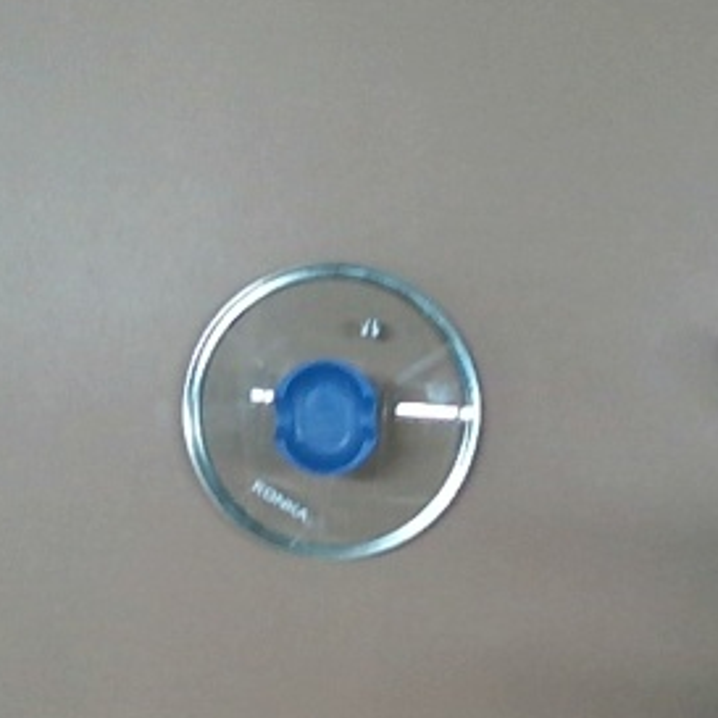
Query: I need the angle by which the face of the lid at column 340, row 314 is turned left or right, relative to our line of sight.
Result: left by 3°
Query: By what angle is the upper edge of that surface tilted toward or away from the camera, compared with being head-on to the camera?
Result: away by 4°
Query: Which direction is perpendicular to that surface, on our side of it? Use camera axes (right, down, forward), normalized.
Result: (-0.03, -0.03, -1.00)
